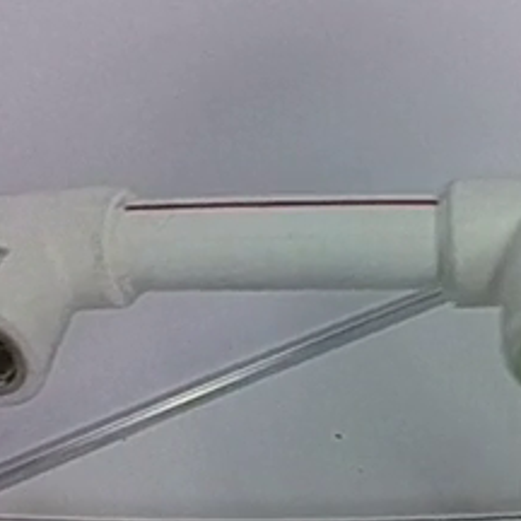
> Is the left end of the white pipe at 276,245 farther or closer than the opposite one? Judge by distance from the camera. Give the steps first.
Ends: left 114,246; right 438,246
Axis, right to left (right, down, forward): (-0.98, 0.00, 0.18)
Result: Farther
